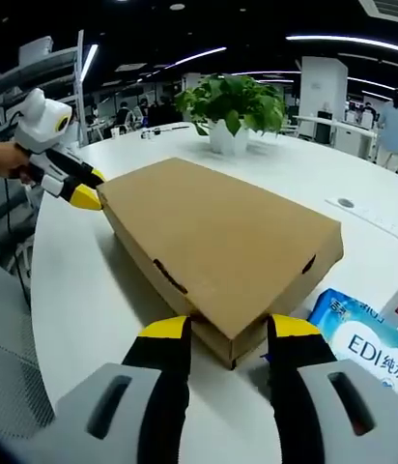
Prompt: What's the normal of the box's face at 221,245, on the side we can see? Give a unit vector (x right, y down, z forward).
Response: [-0.10, -0.79, -0.60]

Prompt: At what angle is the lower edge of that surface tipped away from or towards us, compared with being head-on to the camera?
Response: Towards by 49°.

